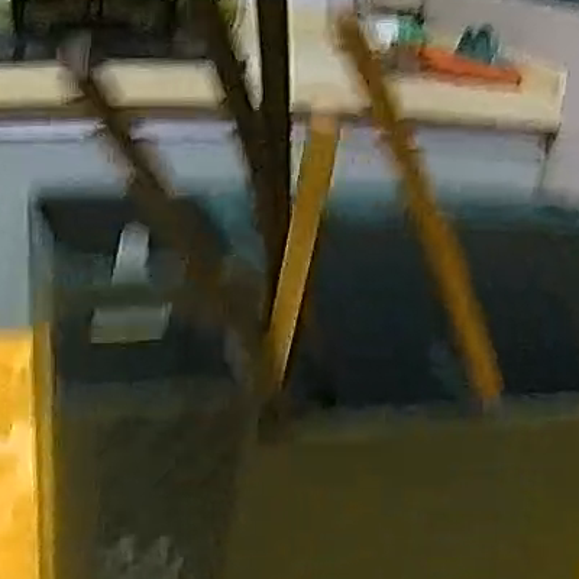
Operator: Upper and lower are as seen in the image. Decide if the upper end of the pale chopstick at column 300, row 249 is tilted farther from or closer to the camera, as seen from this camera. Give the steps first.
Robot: Ends: upper column 326, row 113; lower column 270, row 385
Axis, lower to upper (right, down, forward): x=0.17, y=-0.75, z=-0.64
Result: closer
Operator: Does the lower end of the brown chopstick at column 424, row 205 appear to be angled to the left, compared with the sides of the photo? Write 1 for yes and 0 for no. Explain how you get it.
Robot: Ends: lower column 494, row 406; upper column 339, row 11
Result: 0
